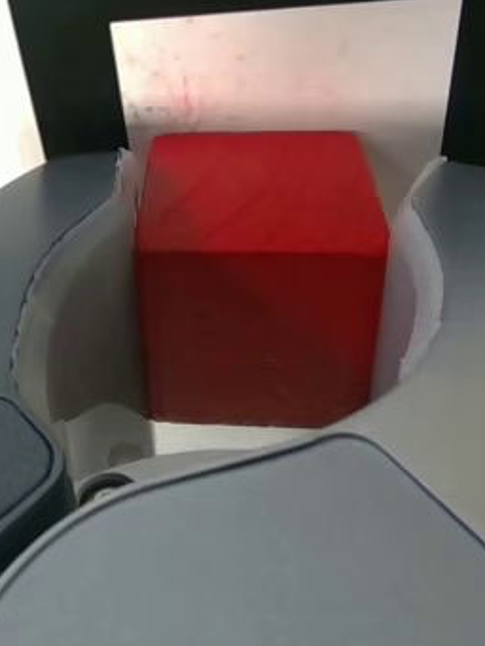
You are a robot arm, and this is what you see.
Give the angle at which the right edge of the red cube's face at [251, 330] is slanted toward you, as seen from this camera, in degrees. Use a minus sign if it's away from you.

3

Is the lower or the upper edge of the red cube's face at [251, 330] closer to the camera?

upper

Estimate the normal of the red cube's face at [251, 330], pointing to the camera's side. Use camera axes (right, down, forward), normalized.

[-0.05, 0.55, -0.83]

